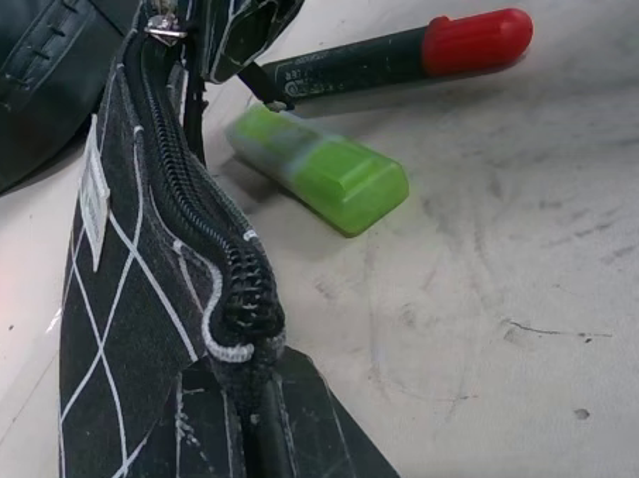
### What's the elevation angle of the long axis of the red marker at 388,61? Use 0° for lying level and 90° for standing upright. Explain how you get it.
Ends: left 265,86; right 532,31
Axis, right to left (right, down, forward): [-0.76, -0.08, 0.65]
Up: [-0.44, -0.69, -0.57]
Result: 1 degree

